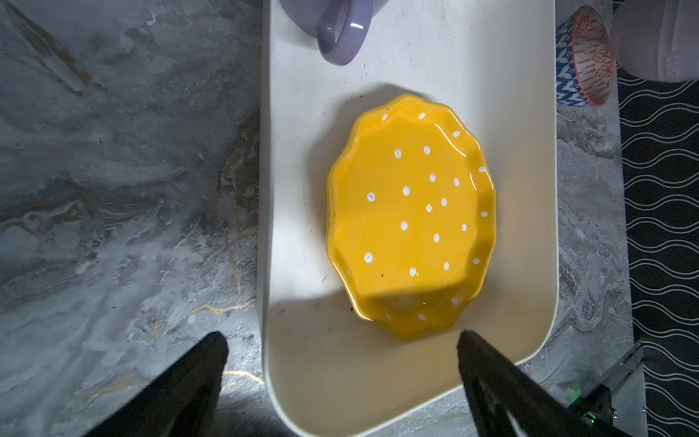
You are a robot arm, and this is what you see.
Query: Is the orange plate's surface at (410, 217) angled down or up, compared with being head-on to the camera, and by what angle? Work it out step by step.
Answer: Normal (right, down, forward): x=0.43, y=0.03, z=-0.90
Result: Down by 2 degrees
